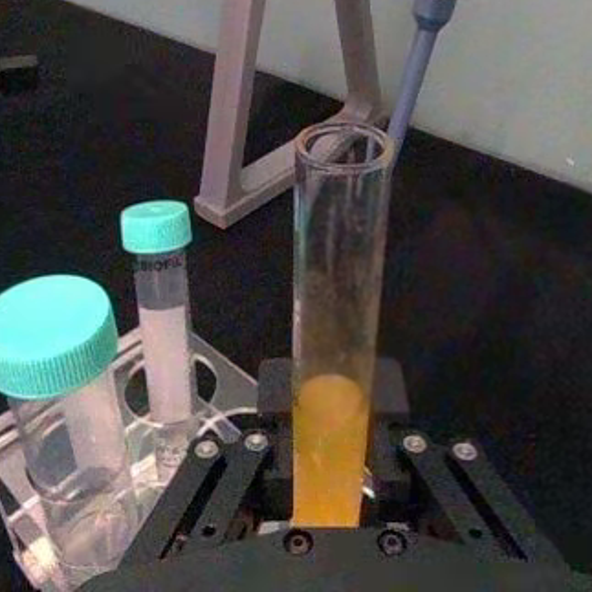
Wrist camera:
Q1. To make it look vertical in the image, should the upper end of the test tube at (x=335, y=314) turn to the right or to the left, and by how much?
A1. Turn it left by 3 deg.

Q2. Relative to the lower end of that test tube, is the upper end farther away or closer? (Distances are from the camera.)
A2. Closer.

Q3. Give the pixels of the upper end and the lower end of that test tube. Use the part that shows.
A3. (x=344, y=122) and (x=324, y=528)

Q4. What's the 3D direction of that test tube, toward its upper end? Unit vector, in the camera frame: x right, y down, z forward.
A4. x=0.02, y=-0.81, z=-0.58

